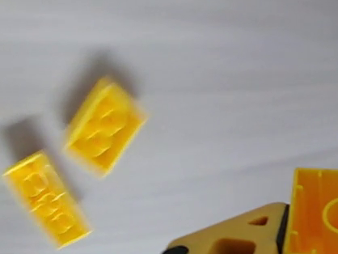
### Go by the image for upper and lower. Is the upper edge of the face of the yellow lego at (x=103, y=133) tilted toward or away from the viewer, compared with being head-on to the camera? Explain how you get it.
Normal (right, down, forward): (0.35, 0.38, -0.86)
Result: toward

